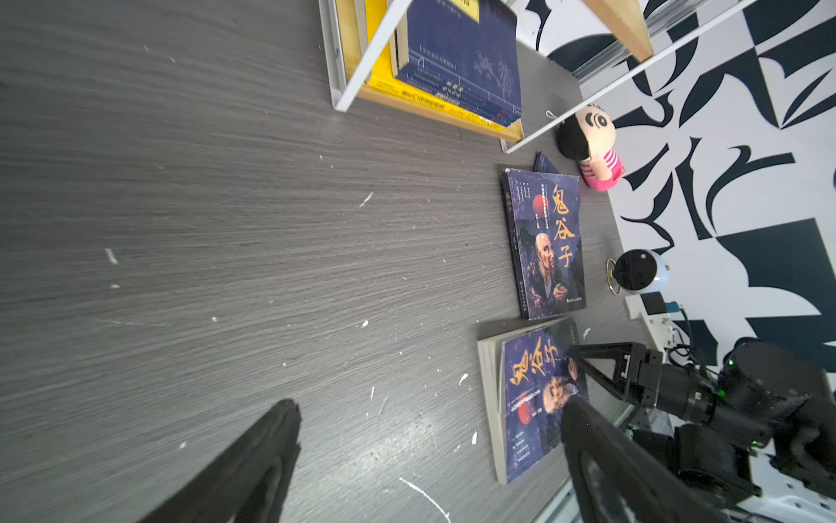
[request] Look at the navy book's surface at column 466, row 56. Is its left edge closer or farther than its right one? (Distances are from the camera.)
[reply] closer
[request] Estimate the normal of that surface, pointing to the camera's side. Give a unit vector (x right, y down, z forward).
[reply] [0.61, -0.04, -0.79]
